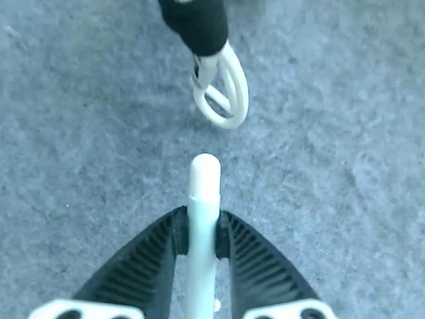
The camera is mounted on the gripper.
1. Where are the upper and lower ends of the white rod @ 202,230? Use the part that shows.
205,153 and 199,318
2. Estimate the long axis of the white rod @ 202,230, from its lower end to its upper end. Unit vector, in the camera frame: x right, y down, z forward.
x=0.04, y=-0.96, z=-0.26
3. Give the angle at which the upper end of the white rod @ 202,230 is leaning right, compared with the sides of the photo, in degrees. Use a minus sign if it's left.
2
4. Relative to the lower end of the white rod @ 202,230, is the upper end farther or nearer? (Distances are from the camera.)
Nearer.
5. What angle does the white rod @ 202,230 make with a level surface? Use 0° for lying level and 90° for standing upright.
23°.
